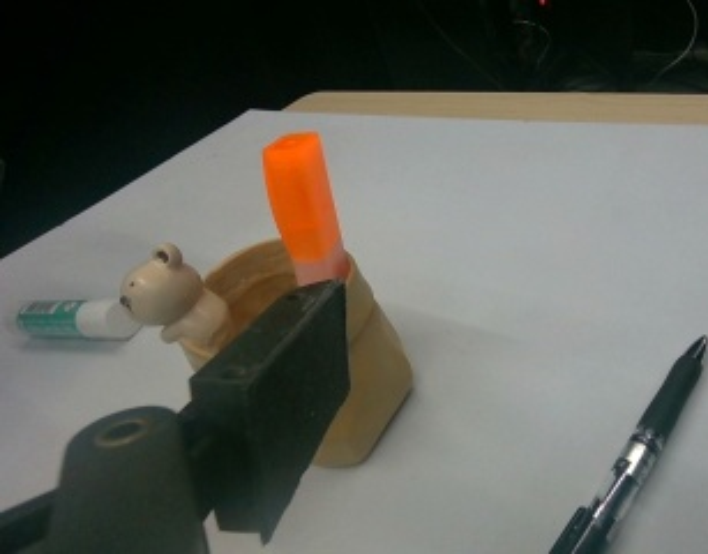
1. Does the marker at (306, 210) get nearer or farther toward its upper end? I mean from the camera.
nearer
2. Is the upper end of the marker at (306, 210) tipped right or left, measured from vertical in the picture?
left
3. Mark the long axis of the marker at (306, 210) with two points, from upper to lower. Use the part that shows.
(286, 135) and (325, 282)
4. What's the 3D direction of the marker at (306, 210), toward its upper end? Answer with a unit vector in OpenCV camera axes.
x=-0.20, y=-0.89, z=-0.41
